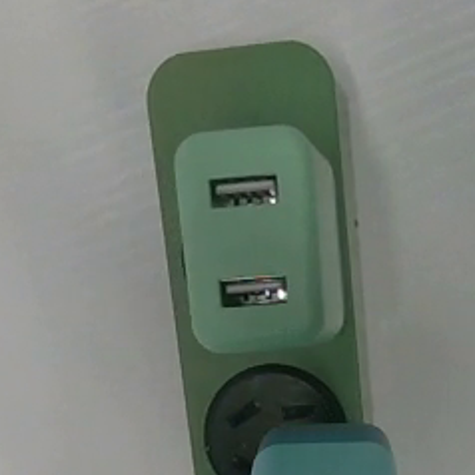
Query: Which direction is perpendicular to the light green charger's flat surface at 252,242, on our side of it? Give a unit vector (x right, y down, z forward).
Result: x=-0.19, y=-0.05, z=-0.98
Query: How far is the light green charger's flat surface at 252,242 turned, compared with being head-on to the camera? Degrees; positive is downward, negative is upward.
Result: -3
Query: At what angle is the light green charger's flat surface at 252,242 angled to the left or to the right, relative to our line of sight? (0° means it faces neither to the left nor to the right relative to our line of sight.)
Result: 10° left
